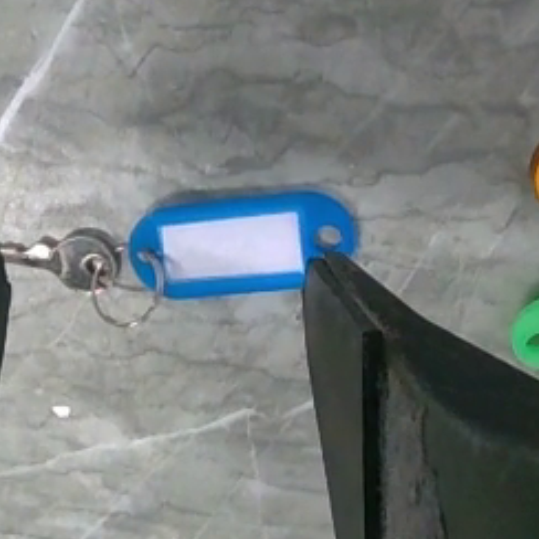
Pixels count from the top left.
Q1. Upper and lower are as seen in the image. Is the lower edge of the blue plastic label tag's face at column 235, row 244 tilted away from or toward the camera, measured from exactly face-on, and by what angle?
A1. away by 24 degrees

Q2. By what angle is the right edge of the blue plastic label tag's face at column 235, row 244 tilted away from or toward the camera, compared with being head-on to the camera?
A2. toward by 2 degrees

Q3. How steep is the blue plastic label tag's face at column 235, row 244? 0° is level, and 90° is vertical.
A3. 4 degrees

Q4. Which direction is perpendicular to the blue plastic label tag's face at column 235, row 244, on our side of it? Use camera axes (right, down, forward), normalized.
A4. (0.00, 0.44, -0.90)

